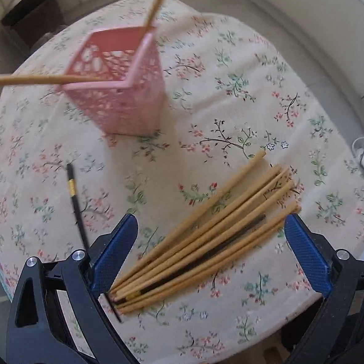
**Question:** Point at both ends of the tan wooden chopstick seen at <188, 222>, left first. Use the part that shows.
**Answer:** <109, 289> and <264, 150>

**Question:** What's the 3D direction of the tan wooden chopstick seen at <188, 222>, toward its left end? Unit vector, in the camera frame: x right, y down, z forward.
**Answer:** x=-0.75, y=0.66, z=-0.05

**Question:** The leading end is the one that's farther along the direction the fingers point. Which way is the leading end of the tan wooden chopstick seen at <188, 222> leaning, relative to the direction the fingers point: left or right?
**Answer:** Right.

